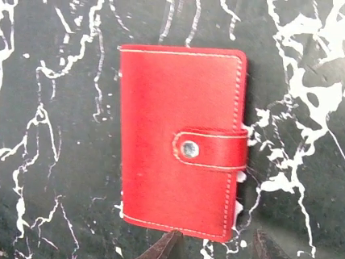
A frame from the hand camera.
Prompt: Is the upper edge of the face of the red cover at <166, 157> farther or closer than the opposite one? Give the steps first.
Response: Normal (right, down, forward): [-0.47, 0.09, -0.88]
Result: closer

